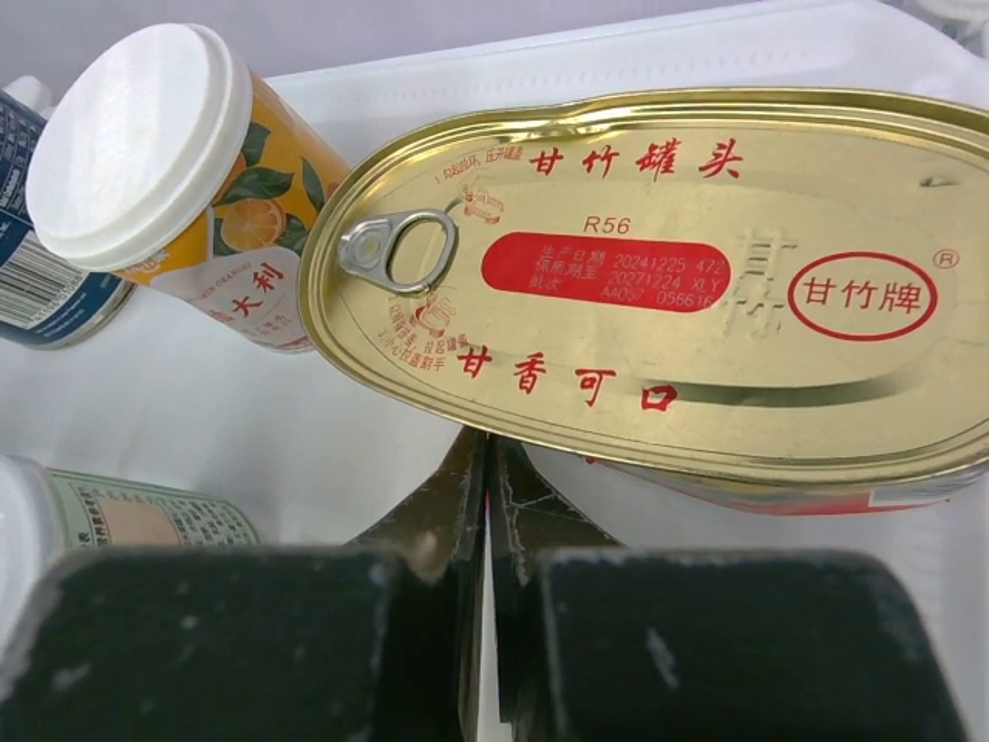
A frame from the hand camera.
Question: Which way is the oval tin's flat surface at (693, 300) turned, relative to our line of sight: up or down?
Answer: Up.

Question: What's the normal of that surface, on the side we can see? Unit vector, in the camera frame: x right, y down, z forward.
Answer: (-0.37, -0.38, -0.85)

